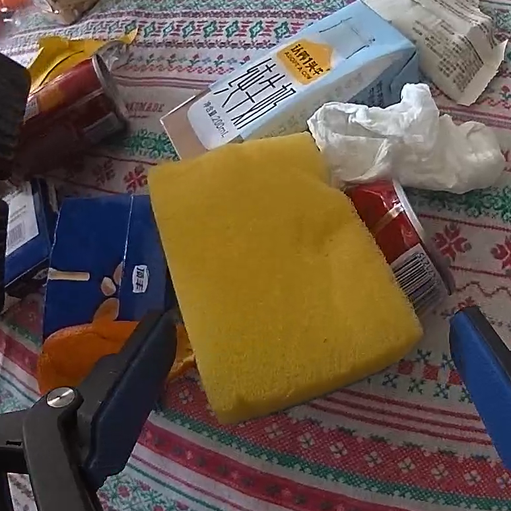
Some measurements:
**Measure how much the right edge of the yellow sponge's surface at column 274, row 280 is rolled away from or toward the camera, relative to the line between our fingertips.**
1 degree away from the camera

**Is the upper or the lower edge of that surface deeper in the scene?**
the upper edge

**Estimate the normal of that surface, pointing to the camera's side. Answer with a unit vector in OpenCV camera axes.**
(-0.10, -0.42, -0.90)

